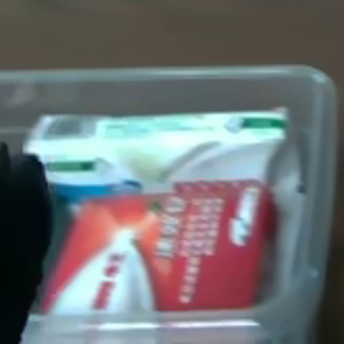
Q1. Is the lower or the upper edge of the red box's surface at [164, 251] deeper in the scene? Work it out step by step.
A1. Normal (right, down, forward): (-0.33, -0.63, -0.70)
Result: Upper

